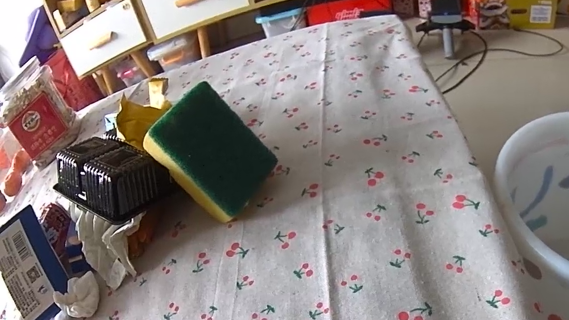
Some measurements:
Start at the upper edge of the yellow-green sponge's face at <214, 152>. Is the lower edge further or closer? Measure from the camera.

closer

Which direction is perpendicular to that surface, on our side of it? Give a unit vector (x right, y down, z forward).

[0.48, -0.24, -0.85]

